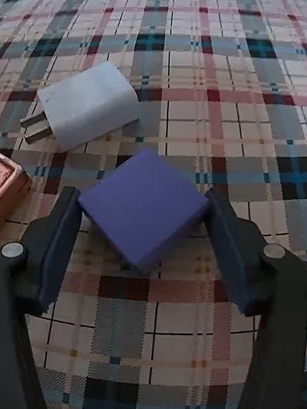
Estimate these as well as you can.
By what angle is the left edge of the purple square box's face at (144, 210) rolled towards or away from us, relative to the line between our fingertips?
5° away
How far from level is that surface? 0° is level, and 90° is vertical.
1°
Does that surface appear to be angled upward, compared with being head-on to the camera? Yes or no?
Yes
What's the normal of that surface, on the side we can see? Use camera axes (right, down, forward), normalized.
[-0.04, -0.39, -0.92]
